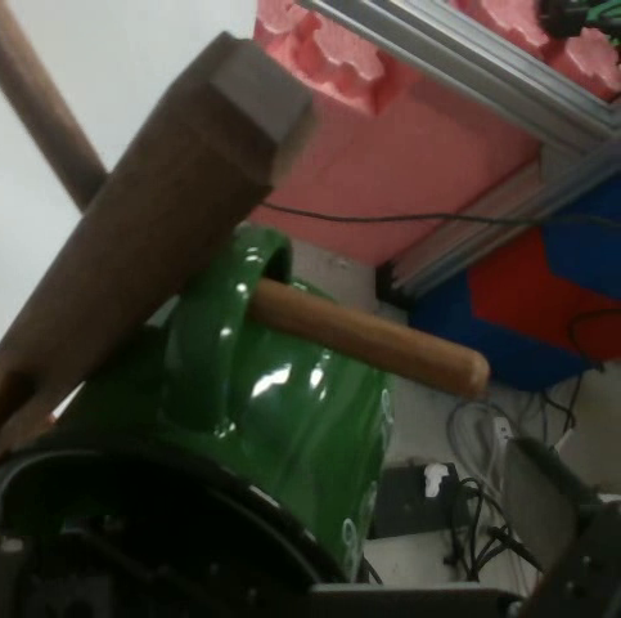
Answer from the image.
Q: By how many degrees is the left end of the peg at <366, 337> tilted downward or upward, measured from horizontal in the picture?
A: 21° up.
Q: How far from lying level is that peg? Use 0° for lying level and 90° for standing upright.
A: 35°.
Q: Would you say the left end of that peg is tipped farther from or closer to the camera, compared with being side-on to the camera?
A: Farther.
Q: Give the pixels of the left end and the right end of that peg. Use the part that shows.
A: <253, 295> and <488, 383>
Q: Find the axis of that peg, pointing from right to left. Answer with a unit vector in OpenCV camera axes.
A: x=-0.88, y=-0.33, z=0.33
